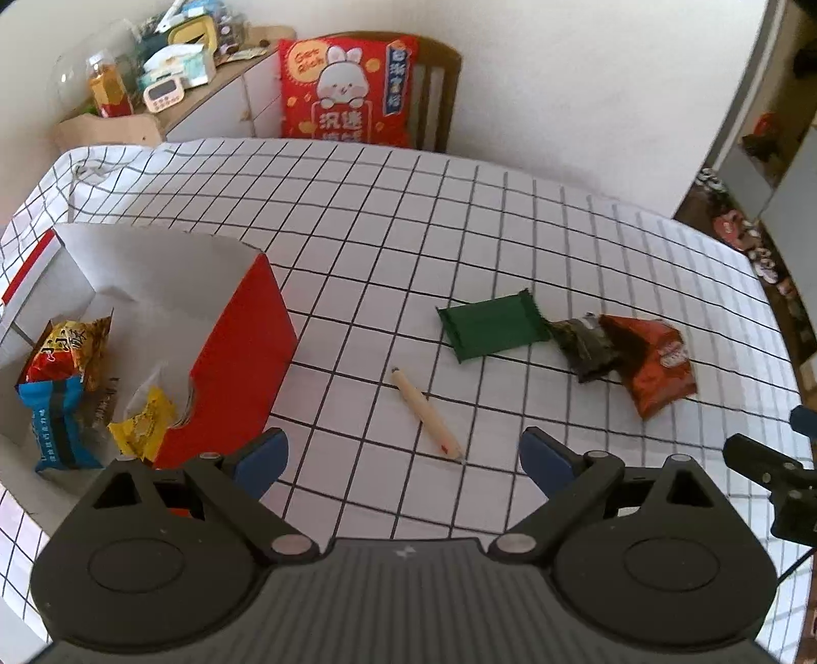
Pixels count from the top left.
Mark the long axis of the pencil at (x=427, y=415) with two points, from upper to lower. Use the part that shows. (x=392, y=368) and (x=461, y=462)
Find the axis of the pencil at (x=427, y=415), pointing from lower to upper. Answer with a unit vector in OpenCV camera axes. x=-0.55, y=-0.69, z=0.47
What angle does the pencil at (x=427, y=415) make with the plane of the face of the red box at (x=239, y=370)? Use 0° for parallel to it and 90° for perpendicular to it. 47 degrees
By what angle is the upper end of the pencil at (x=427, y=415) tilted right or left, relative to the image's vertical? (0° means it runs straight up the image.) left by 36 degrees
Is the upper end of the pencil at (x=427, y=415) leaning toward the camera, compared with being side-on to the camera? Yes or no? no
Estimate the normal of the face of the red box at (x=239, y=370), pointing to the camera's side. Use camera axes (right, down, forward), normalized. x=0.97, y=0.21, z=-0.12
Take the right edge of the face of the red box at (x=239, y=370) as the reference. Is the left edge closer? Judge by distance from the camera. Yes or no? yes
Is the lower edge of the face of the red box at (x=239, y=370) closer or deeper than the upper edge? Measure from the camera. deeper
